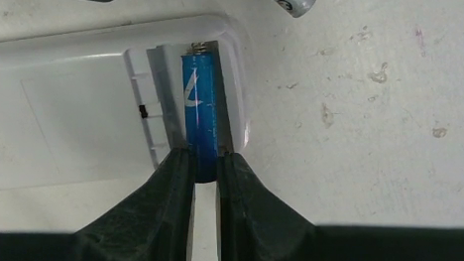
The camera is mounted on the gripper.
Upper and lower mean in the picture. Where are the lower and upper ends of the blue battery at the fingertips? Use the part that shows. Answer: (207, 182) and (196, 46)
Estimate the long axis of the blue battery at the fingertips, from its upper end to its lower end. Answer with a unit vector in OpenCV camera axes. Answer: x=0.06, y=0.95, z=0.29
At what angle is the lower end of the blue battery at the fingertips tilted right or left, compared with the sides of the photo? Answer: 5 degrees right
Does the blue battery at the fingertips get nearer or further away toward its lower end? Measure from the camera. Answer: Further away
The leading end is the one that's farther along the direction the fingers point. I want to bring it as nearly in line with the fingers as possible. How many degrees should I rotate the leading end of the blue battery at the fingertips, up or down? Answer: Turn it 53 degrees down
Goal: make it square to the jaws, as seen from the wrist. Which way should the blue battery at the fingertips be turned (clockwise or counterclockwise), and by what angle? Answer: Turn it 5 degrees clockwise
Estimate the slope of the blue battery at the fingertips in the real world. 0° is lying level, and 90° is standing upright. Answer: 19 degrees
